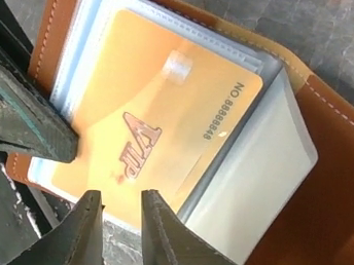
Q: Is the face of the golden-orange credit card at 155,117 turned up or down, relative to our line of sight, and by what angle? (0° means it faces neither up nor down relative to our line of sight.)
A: 26° down.
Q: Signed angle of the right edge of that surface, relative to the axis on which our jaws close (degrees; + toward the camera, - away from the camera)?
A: 17
